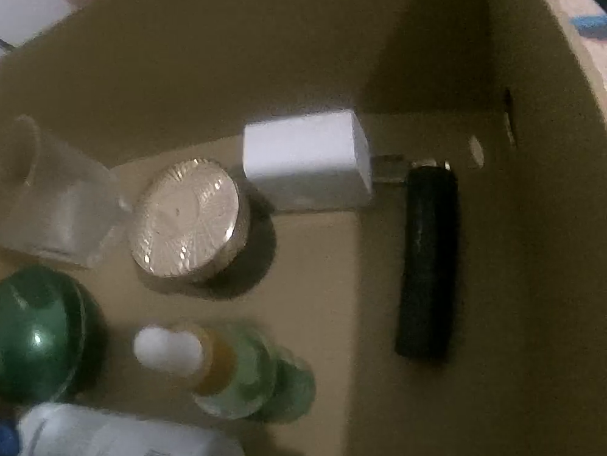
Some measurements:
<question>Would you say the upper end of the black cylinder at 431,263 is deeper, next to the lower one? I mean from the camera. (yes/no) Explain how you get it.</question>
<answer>Ends: upper 433,164; lower 418,361
Axis, lower to upper (right, down, forward): x=0.15, y=-0.94, z=0.32
Result: yes</answer>
